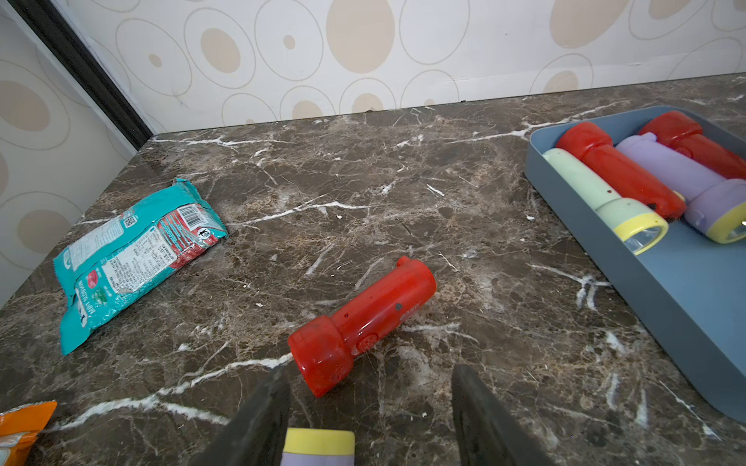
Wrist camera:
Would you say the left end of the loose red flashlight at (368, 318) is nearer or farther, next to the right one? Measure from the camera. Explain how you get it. Ends: left (300, 372); right (429, 269)
Axis, right to left (right, down, forward): [-0.78, 0.47, -0.40]
Result: Nearer.
